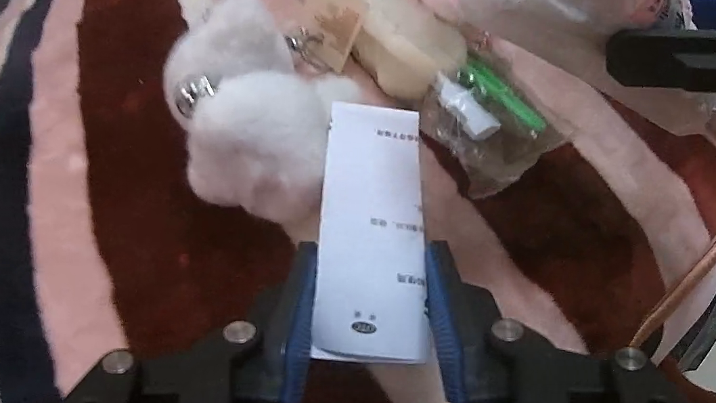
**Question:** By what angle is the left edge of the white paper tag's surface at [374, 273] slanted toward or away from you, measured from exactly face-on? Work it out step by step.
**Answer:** Normal (right, down, forward): (0.14, -0.58, -0.80)
Result: 11° toward me

